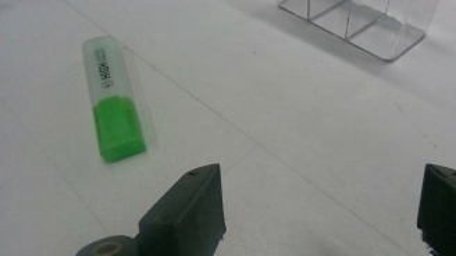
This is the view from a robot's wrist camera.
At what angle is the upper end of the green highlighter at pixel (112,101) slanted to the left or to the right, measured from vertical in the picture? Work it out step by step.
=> Ends: upper (99,36); lower (124,160)
Result: To the left by 11 degrees
